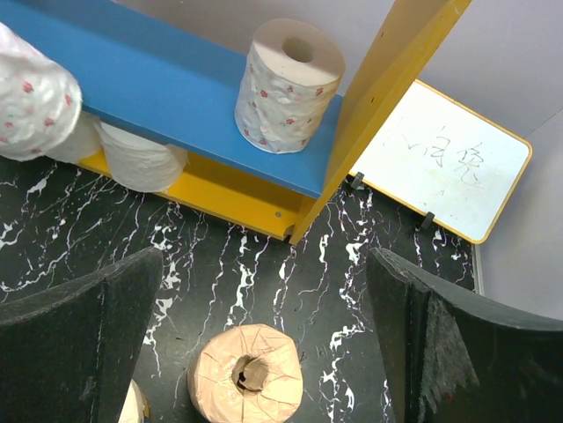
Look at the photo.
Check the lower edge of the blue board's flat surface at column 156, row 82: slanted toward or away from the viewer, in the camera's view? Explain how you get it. Normal (right, down, forward): x=0.26, y=-0.49, z=-0.83
Result: Toward
